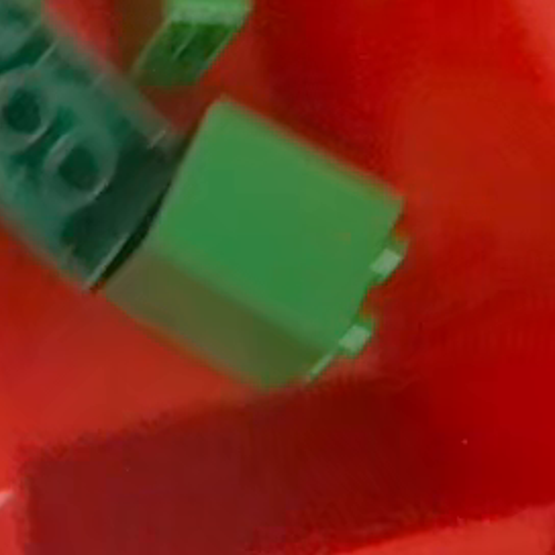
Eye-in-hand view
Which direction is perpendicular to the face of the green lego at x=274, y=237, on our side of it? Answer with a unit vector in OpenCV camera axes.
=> x=0.39, y=-0.27, z=-0.88
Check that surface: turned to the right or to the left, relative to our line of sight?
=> To the right.
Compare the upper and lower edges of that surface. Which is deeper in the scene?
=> The upper edge.
